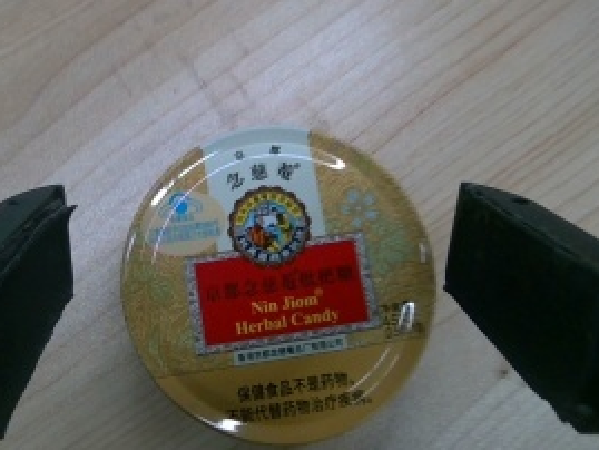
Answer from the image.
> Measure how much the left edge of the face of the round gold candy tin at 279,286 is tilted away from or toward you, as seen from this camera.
Toward by 7 degrees.
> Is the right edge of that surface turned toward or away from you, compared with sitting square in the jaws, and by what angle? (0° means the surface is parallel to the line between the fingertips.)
Toward by 1 degree.
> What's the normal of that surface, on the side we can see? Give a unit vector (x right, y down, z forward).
x=0.16, y=-0.09, z=-0.98
